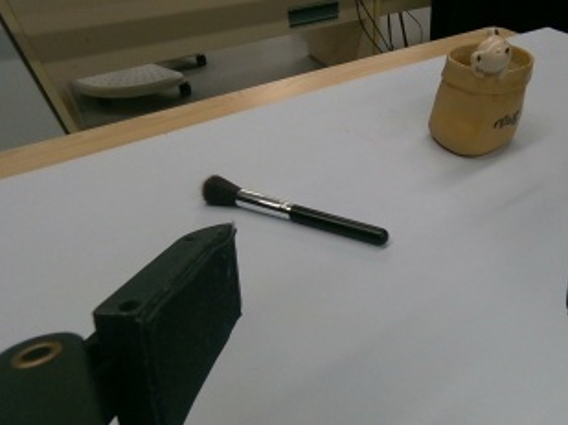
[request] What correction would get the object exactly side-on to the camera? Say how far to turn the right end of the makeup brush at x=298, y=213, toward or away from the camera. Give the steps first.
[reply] Ends: right x=387, y=239; left x=203, y=186
Axis, left to right (right, down, forward): (0.87, 0.25, -0.42)
Result: Turn it away from the camera by 24 degrees.
